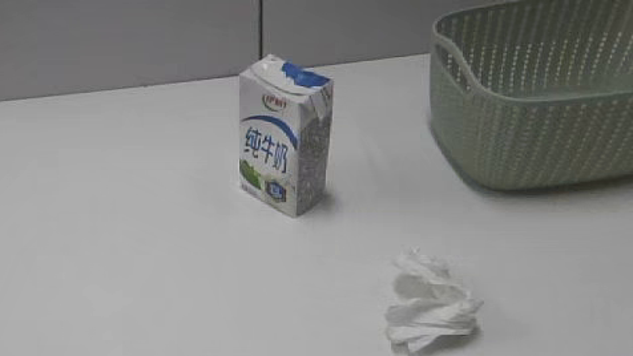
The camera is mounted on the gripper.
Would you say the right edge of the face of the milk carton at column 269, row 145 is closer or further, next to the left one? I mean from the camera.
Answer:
Closer.
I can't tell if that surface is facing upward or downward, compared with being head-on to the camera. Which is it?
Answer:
Down.
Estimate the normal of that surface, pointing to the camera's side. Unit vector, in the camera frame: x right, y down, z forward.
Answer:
[-0.65, 0.41, -0.64]
